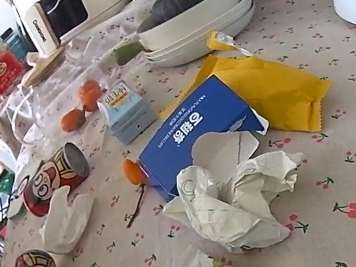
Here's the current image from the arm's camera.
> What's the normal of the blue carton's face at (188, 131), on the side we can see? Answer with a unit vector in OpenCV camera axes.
x=-0.47, y=-0.27, z=-0.84
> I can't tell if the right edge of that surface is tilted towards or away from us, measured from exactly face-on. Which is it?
Towards.
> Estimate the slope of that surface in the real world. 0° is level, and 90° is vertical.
32 deg.
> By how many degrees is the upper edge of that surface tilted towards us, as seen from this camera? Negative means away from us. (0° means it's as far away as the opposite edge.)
-18
